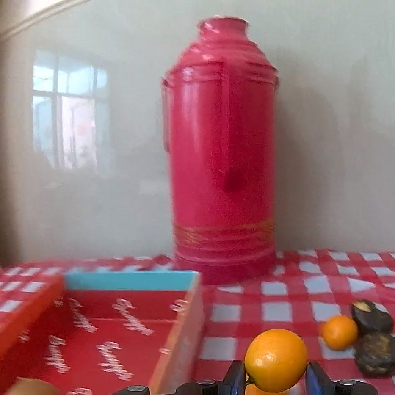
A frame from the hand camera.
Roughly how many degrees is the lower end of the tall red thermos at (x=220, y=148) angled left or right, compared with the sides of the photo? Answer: right by 1°
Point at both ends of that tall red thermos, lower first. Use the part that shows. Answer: (x=225, y=284) and (x=221, y=16)
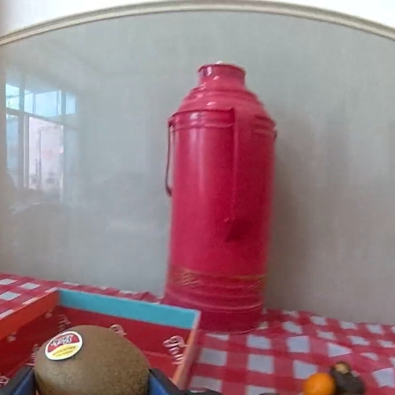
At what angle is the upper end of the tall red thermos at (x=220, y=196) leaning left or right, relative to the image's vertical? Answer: right by 3°
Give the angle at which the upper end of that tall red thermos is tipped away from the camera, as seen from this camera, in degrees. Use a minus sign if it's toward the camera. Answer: -3
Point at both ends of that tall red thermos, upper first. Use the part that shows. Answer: (x=220, y=62) and (x=205, y=330)
